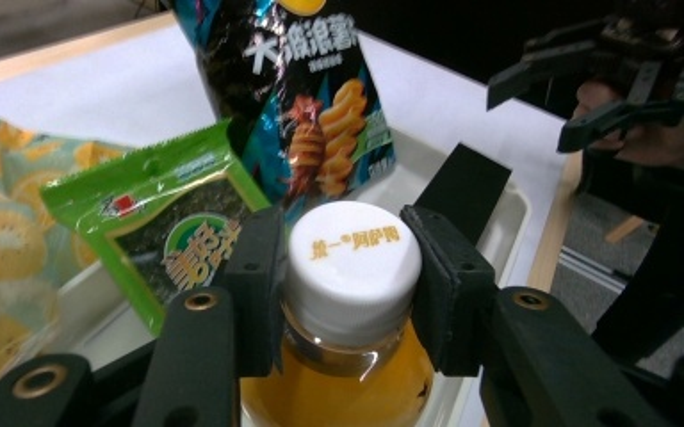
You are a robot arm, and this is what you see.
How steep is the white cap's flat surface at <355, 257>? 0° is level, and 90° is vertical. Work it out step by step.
Normal (right, down, forward): [0.10, -0.69, -0.72]
Up: [0.21, -0.66, -0.72]
Result: 7°.
